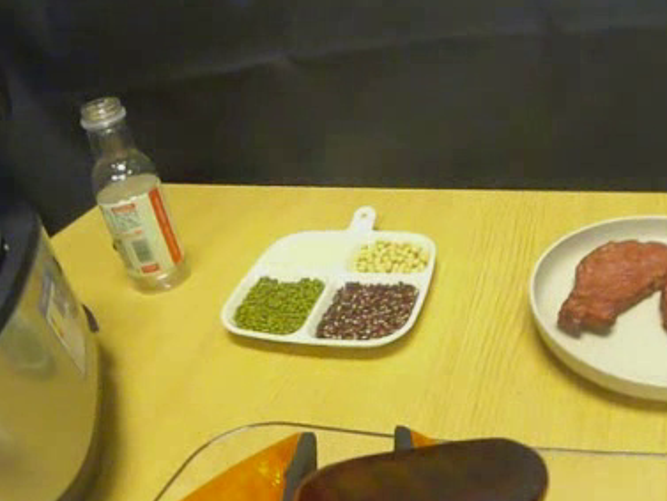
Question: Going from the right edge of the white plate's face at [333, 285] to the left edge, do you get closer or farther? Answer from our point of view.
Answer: farther

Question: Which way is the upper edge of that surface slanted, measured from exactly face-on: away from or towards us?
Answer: away from us

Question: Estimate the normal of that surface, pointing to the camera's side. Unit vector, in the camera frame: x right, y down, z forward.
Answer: [-0.20, -0.81, -0.54]

